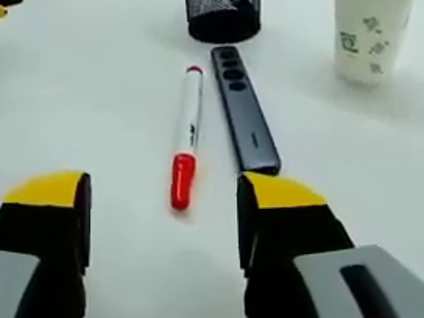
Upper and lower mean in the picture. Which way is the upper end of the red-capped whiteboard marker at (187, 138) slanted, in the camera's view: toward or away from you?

away from me

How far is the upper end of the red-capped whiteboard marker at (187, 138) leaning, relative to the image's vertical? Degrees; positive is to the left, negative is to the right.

-7

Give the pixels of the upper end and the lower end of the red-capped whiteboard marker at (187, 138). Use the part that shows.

(195, 66) and (178, 209)

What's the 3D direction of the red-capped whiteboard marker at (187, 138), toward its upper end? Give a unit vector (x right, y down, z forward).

x=0.02, y=-0.75, z=0.66

